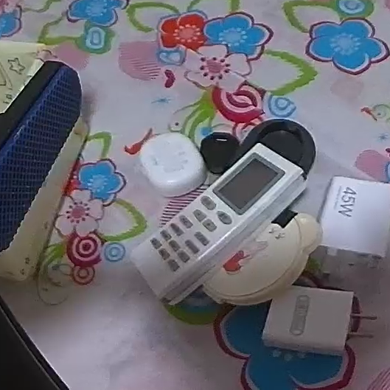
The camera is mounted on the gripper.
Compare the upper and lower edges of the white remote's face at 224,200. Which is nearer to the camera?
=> Lower.
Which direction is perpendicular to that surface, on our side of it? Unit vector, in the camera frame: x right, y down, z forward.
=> x=-0.46, y=-0.55, z=-0.70
